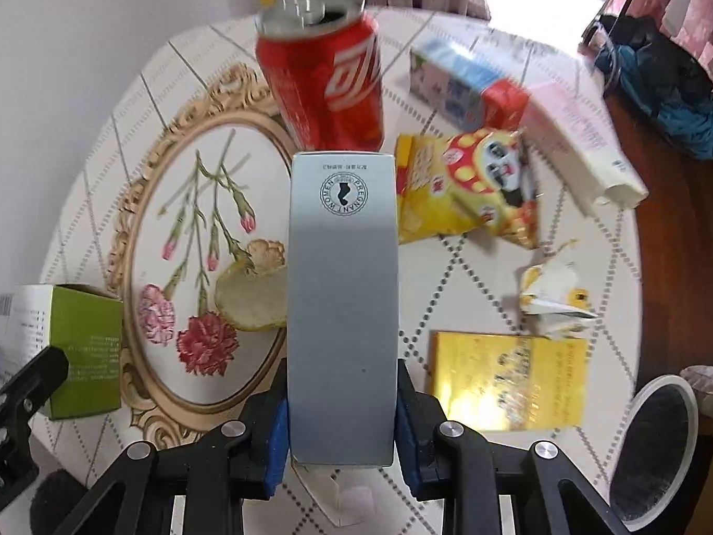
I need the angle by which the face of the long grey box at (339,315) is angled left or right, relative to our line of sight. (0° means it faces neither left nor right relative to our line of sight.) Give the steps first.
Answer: Normal (right, down, forward): [0.00, -0.08, -1.00]
Result: 3 deg left
